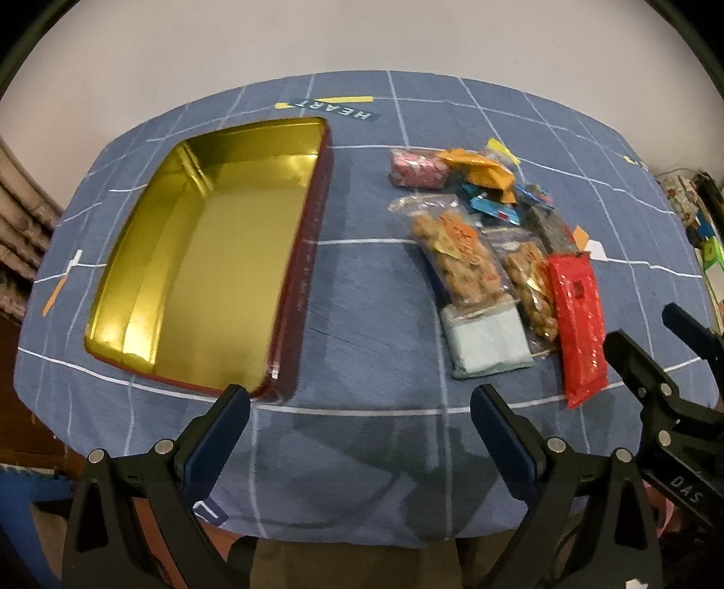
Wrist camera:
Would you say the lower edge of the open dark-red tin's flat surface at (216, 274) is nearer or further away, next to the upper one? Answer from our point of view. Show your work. Normal (right, down, forward): [-0.01, -0.40, -0.91]
Result: Nearer.
